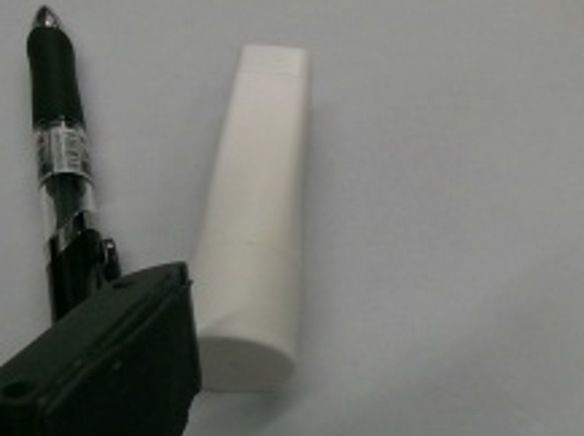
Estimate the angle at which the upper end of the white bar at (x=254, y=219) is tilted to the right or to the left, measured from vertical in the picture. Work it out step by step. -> Ends: upper (x=273, y=44); lower (x=235, y=392)
Result: 6° right
